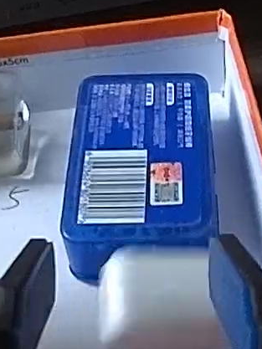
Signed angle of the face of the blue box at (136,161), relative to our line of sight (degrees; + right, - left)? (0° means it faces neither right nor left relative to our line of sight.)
-7
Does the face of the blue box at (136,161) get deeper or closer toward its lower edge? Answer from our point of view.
Closer.
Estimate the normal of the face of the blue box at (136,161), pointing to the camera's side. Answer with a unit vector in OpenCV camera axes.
[-0.11, -0.61, -0.79]
